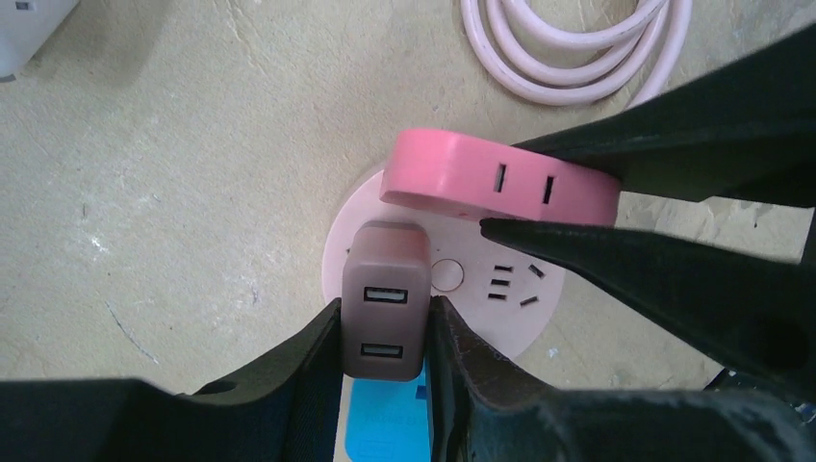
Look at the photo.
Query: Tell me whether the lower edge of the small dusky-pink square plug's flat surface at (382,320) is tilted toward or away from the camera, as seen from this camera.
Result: Away from the camera.
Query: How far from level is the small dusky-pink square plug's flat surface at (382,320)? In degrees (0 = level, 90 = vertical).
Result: 4 deg.
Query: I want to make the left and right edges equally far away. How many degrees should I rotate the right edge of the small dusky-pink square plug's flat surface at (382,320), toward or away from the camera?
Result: 0 deg.
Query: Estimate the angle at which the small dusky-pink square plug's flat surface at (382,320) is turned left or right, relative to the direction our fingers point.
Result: Right by 4 deg.
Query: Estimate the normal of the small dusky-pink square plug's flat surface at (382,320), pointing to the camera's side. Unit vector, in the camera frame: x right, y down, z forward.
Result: [0.06, 0.19, -0.98]
